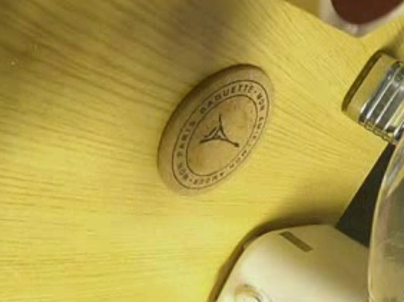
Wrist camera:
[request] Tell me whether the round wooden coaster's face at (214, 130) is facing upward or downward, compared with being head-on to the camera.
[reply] downward
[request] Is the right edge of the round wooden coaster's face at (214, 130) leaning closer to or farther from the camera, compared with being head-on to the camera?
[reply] farther from the camera
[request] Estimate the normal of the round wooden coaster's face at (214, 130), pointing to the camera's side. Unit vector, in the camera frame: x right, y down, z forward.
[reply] x=0.65, y=0.50, z=-0.57
